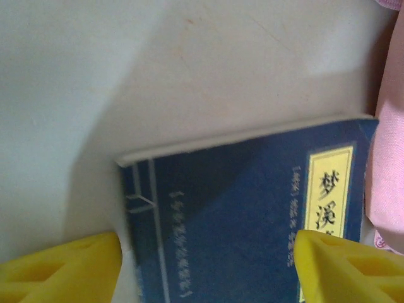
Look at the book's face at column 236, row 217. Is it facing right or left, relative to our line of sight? right
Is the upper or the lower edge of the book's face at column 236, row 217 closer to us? the upper edge
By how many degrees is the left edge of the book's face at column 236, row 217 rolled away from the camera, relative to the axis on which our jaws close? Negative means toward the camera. -28
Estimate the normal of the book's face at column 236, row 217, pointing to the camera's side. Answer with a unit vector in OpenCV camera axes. [0.45, 0.22, -0.87]
